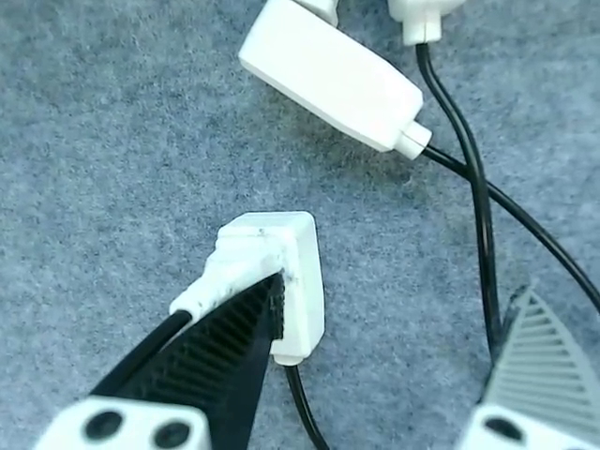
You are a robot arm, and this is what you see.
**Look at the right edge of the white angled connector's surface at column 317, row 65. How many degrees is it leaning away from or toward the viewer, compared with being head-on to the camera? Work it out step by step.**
Normal (right, down, forward): x=-0.08, y=0.14, z=-0.99
Result: 3° toward

